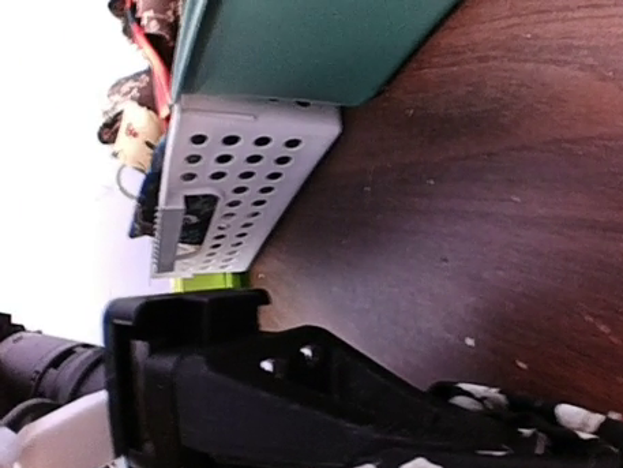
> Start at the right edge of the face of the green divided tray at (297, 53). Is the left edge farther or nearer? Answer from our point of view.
Nearer
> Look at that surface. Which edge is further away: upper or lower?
Lower
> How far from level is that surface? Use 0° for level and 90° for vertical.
84°
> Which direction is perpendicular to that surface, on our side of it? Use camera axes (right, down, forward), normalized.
[0.19, 0.92, -0.34]
